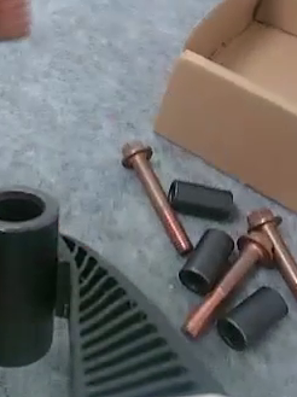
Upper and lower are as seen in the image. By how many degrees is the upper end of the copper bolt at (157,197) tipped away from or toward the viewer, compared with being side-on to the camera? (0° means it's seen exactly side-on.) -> Away from the viewer by 23°.
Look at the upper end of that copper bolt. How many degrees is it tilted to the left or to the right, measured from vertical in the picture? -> To the left by 28°.
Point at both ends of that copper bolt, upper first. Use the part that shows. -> (129,142) and (187,254)
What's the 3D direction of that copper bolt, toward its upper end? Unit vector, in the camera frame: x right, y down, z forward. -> (-0.41, -0.83, 0.39)
